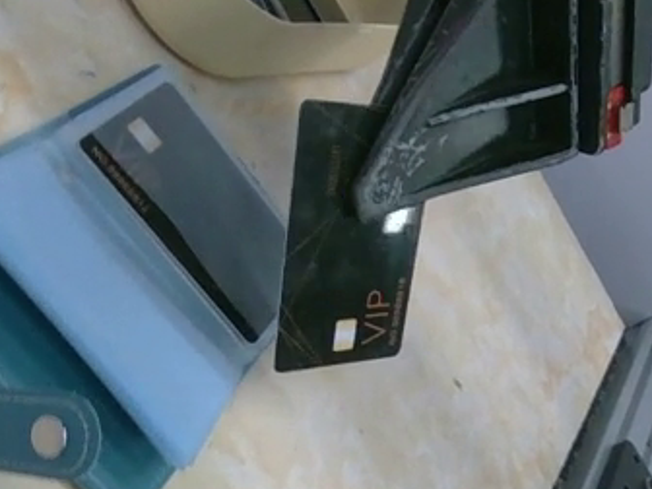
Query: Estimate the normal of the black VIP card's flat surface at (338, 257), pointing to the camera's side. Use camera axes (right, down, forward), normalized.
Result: (0.51, 0.25, -0.82)
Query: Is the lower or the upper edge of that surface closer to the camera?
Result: the upper edge
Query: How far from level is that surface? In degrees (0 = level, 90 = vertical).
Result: 47°
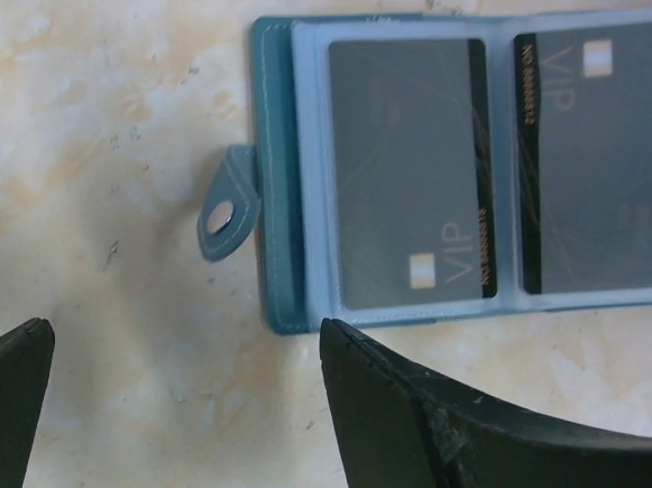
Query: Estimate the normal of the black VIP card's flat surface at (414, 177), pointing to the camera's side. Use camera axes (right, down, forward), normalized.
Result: (0.36, -0.01, -0.93)
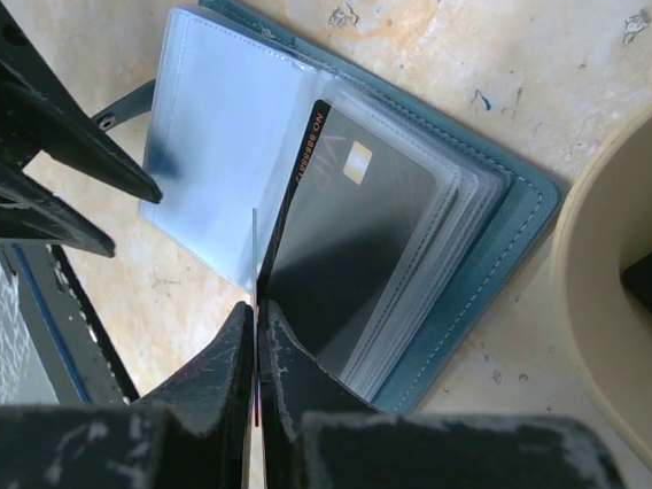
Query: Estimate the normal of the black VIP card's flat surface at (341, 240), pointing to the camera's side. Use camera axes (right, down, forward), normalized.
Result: (-0.71, 0.12, -0.69)
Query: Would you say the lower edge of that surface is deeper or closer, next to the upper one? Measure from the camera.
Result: deeper
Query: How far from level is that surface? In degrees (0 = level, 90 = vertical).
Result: 6°
